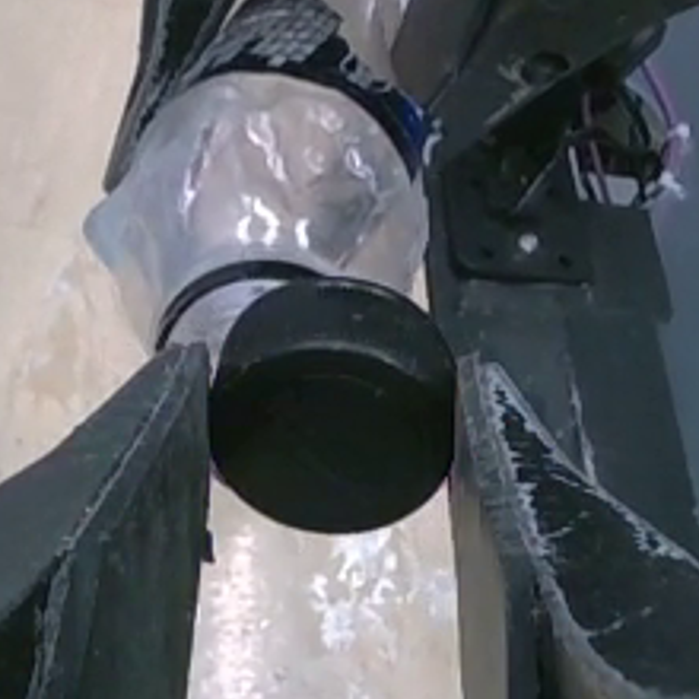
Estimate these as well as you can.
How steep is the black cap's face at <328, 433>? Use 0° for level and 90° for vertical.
58 degrees.
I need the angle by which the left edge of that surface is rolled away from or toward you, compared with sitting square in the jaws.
1 degree away.
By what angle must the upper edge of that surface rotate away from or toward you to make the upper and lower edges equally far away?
Turn it 30 degrees away from me.
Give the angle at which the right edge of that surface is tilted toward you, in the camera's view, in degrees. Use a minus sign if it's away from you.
4
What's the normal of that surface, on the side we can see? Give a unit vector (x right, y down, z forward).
(-0.05, 0.45, -0.89)
